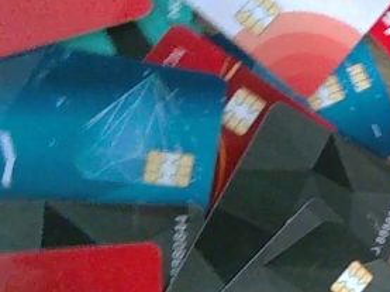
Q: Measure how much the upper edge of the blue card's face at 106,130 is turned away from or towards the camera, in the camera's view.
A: Away by 7 degrees
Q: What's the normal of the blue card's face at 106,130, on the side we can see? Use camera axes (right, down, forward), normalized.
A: (-0.03, -0.09, -1.00)
